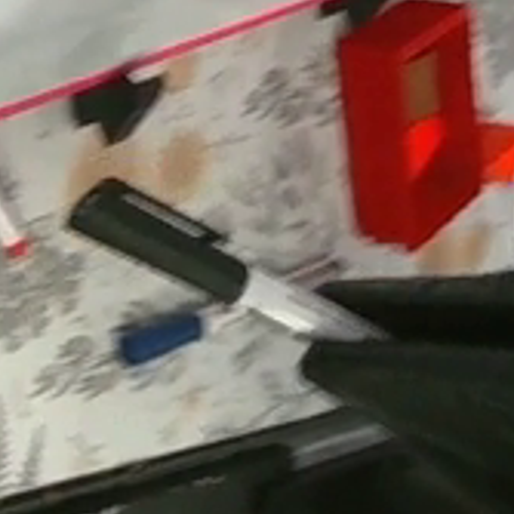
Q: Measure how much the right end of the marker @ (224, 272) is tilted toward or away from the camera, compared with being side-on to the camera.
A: 17° away
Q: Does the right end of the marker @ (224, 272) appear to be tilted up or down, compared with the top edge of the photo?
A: Down
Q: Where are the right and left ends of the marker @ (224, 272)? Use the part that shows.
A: (374, 351) and (79, 195)
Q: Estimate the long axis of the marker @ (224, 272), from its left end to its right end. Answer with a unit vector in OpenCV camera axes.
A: [0.84, 0.44, 0.30]
